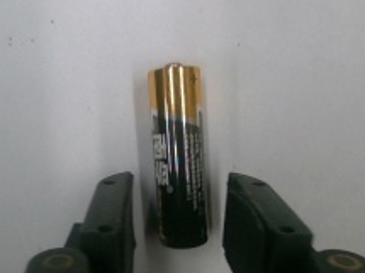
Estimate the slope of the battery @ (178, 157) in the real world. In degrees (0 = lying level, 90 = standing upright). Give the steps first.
Ends: upper (171, 63); lower (185, 247)
Axis, lower to upper (right, down, forward): [-0.08, -1.00, 0.01]
Up: [0.12, 0.03, -0.99]
Result: 3°.
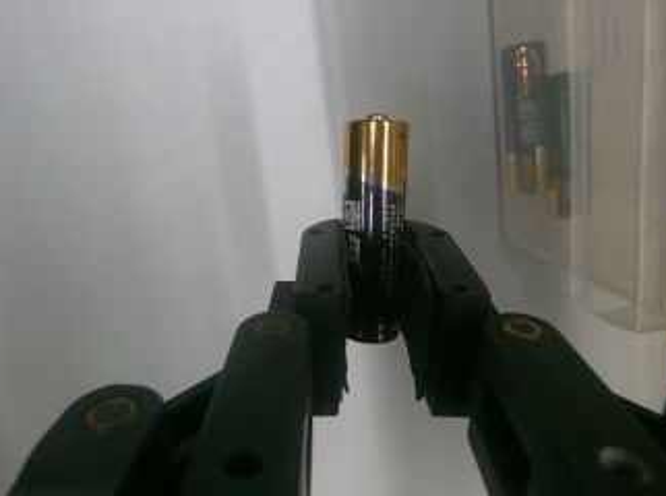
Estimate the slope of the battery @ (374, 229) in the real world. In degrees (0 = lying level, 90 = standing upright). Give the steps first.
Ends: upper (377, 114); lower (371, 342)
Axis, lower to upper (right, down, forward): [0.00, -0.96, -0.28]
Up: [0.09, 0.22, -0.97]
Result: 3°.
